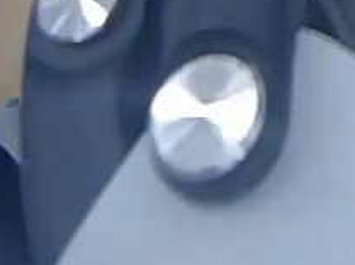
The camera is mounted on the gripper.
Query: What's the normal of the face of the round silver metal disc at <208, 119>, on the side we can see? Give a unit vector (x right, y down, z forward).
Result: (-0.28, -0.35, -0.89)
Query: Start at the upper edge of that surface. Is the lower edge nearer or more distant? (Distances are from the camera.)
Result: nearer
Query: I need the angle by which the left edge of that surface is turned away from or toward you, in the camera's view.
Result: 16° away
